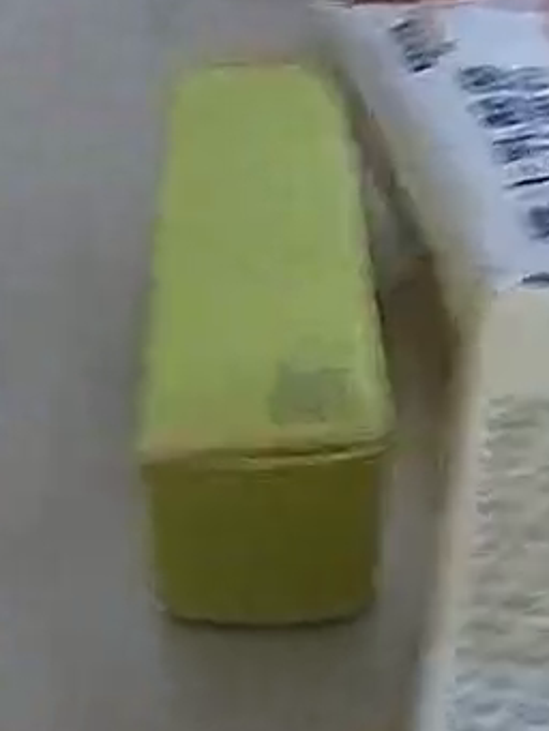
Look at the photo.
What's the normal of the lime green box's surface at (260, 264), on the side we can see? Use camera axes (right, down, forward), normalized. [-0.04, -0.76, -0.65]
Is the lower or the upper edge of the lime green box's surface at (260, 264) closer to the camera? The lower edge
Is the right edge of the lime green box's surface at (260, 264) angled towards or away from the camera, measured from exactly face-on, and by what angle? 4 degrees towards the camera
